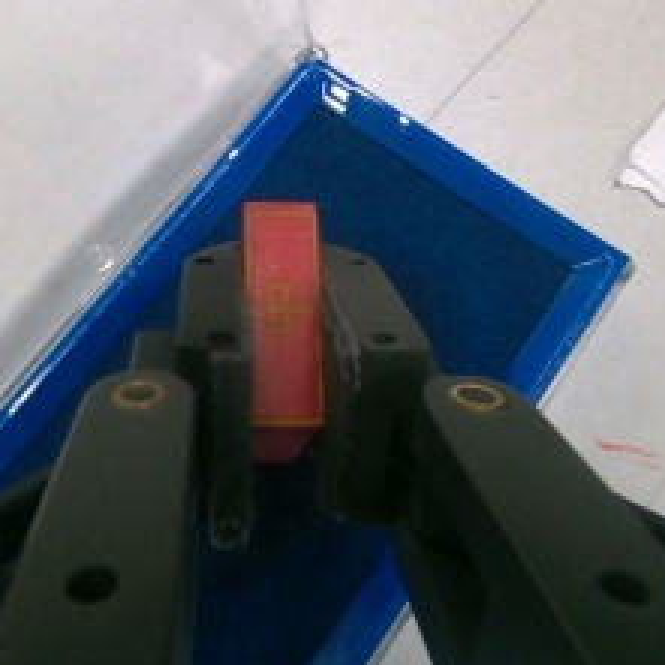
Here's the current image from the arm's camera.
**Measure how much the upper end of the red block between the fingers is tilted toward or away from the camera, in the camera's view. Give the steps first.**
Ends: upper (277, 201); lower (296, 461)
Axis, lower to upper (right, down, forward): (-0.09, -0.97, 0.24)
Result: 15° away

